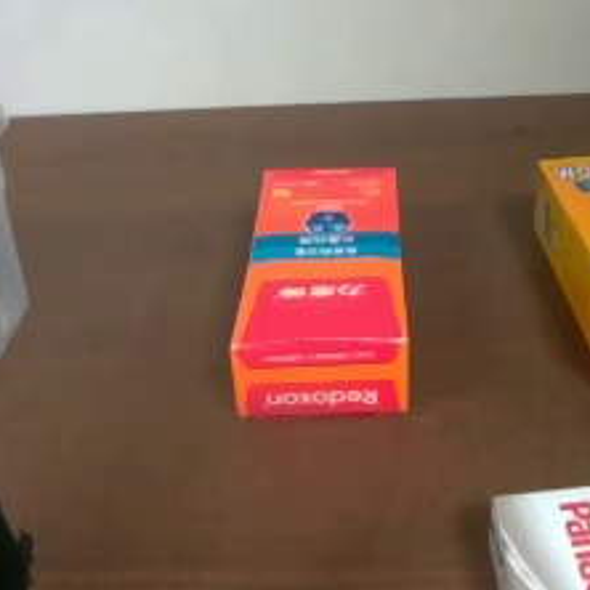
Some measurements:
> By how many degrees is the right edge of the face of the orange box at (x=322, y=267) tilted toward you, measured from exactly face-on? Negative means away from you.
7
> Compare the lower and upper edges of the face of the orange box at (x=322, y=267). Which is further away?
upper
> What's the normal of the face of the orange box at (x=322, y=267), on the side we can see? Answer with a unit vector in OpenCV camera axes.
[-0.08, -0.80, -0.59]
